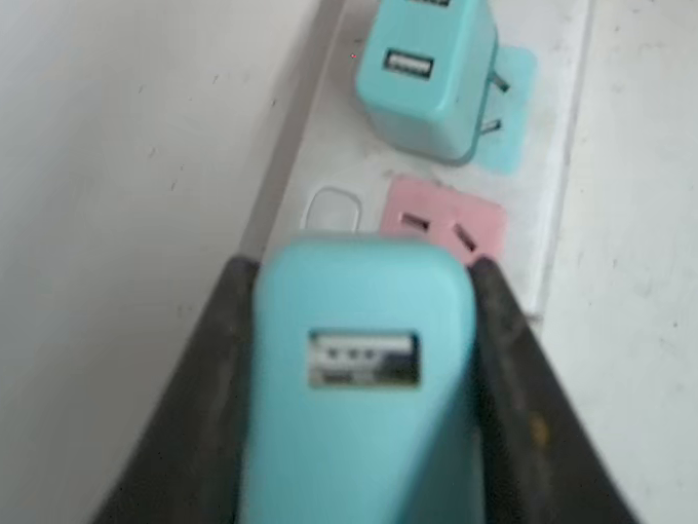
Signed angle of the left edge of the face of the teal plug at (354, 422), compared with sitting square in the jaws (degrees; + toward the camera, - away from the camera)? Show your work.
Normal (right, down, forward): [0.02, 0.04, -1.00]
Line between the fingertips: [1.00, -0.01, -0.01]
Result: 1

